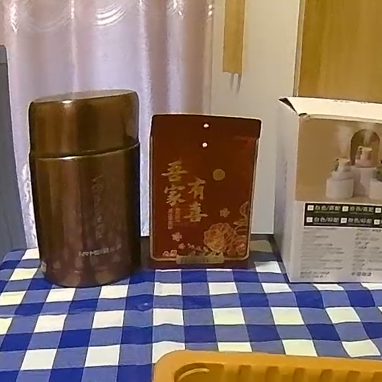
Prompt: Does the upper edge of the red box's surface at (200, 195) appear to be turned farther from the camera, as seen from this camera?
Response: No.

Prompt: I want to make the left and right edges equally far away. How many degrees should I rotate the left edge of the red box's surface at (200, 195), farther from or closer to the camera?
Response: Turn it farther from the camera by 3 deg.

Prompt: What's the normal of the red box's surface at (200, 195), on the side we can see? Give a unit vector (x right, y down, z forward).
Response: x=0.04, y=0.28, z=-0.96

